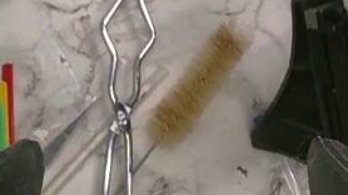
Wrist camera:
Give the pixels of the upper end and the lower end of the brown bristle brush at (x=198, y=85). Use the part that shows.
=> (x=238, y=27) and (x=157, y=144)
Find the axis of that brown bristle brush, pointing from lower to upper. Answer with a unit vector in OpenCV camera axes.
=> x=0.53, y=-0.76, z=0.38
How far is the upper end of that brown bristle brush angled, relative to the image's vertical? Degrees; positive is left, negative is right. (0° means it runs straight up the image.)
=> -34
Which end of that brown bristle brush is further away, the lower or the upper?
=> upper
